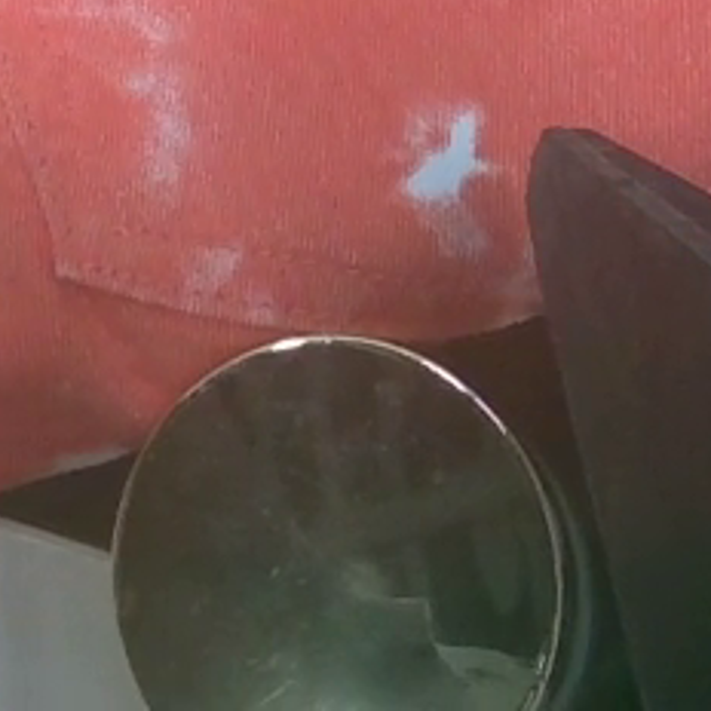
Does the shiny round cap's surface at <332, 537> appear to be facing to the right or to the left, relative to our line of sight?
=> To the left.
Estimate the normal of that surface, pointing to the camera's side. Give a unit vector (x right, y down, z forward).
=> (-0.19, -0.07, -0.98)
